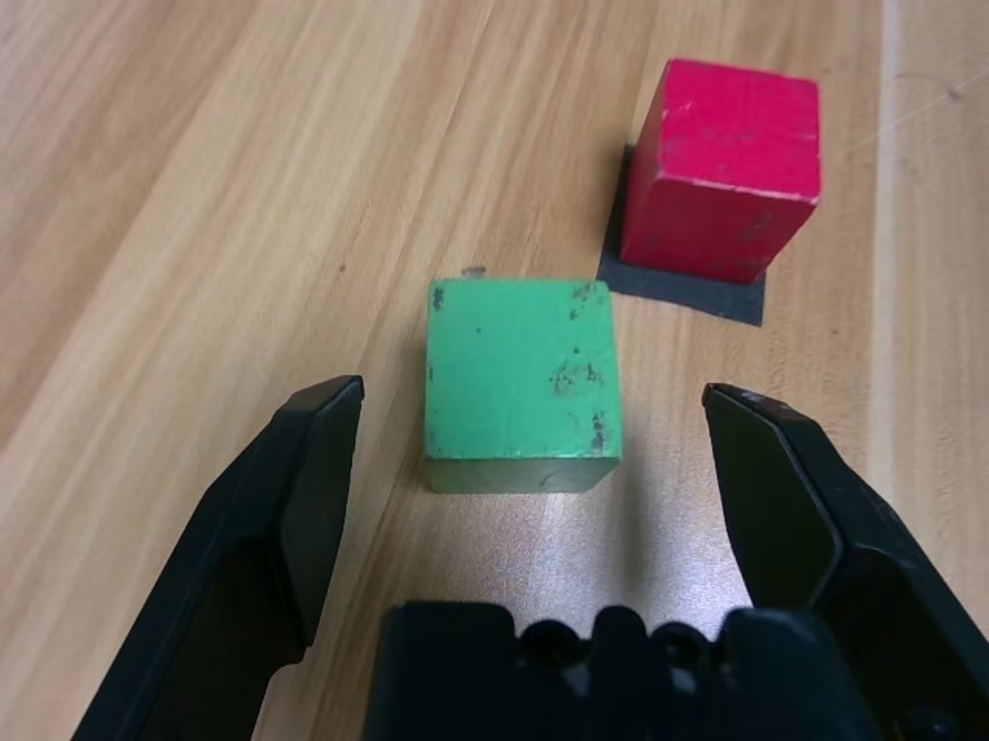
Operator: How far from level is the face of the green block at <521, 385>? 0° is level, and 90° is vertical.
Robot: 1 degree
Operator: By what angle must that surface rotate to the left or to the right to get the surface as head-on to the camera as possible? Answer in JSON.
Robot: {"turn": "left", "degrees": 4}
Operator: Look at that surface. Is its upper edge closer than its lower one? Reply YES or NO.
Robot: NO
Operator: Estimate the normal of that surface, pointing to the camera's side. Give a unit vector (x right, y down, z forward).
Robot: x=0.03, y=-0.36, z=-0.93
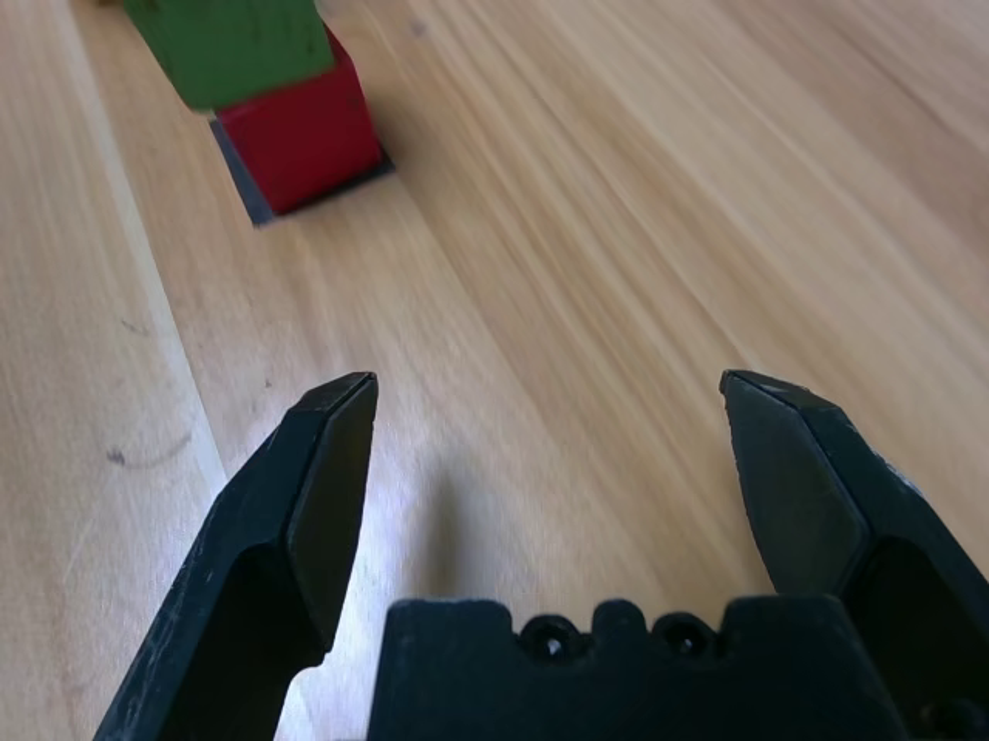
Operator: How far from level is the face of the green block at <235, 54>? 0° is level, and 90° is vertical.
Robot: 89 degrees
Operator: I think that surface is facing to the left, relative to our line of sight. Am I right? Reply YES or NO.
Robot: NO
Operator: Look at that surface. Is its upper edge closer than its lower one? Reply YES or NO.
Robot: YES
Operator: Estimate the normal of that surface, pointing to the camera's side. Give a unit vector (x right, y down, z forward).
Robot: x=0.47, y=0.80, z=-0.37
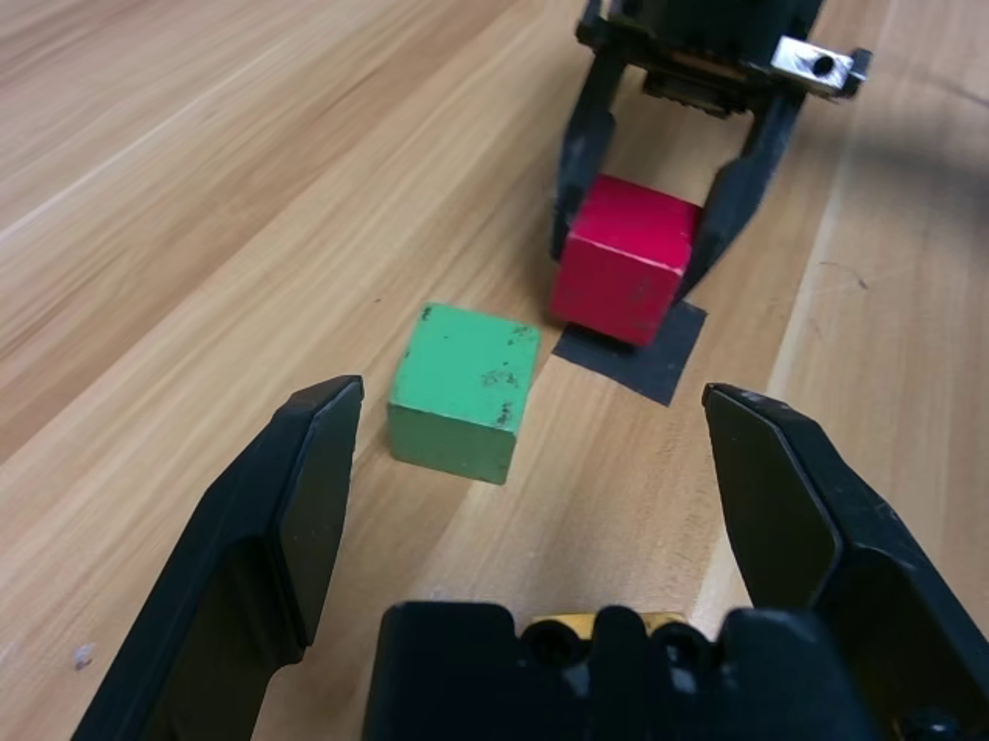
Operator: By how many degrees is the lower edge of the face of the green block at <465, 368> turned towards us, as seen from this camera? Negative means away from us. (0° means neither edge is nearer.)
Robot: 33
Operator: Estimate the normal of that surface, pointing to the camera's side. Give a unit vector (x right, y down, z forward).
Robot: x=0.07, y=-0.54, z=-0.84
